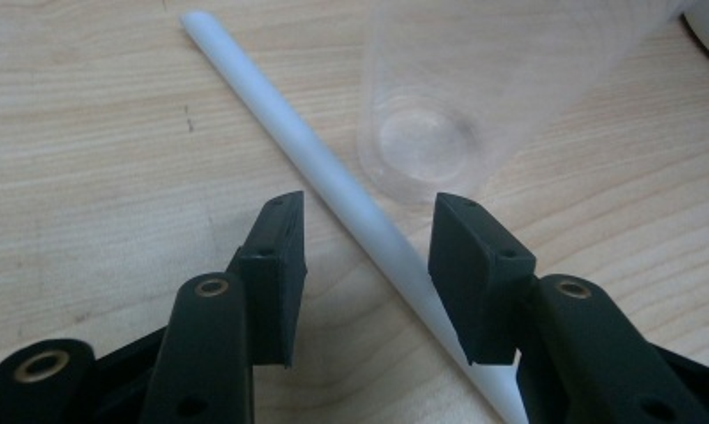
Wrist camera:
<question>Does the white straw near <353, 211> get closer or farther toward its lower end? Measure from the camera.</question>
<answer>Closer.</answer>
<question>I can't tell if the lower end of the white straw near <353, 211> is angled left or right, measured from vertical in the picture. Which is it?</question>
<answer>Right.</answer>
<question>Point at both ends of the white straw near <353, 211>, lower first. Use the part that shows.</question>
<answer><523, 423> and <191, 9></answer>
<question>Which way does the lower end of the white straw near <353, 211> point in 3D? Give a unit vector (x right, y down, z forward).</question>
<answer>x=0.61, y=0.76, z=-0.23</answer>
